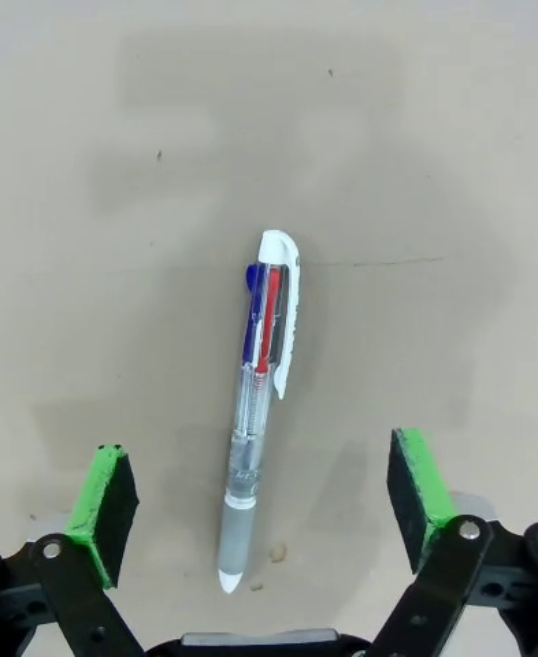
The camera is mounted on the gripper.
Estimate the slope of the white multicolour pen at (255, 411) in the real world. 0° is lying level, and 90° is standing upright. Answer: 1 deg
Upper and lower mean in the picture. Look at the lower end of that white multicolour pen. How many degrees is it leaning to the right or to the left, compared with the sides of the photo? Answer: to the left by 10 deg
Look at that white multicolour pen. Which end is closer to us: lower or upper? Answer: the upper end
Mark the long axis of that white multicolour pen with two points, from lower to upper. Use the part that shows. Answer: (224, 591) and (284, 231)
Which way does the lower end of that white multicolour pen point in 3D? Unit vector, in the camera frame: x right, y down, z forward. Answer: [-0.15, 0.92, 0.37]
